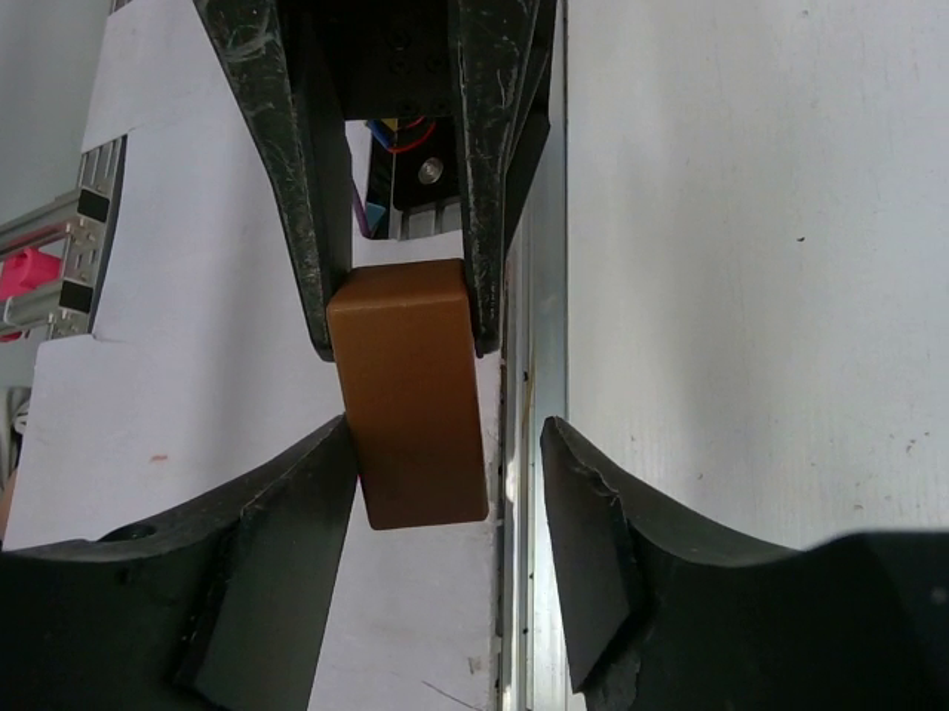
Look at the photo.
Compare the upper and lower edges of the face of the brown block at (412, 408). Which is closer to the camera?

upper

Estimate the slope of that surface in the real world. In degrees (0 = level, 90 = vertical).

45°

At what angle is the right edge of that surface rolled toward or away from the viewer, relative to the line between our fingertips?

away by 2°

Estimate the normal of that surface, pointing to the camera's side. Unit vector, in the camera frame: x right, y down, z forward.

(0.03, 0.31, -0.95)

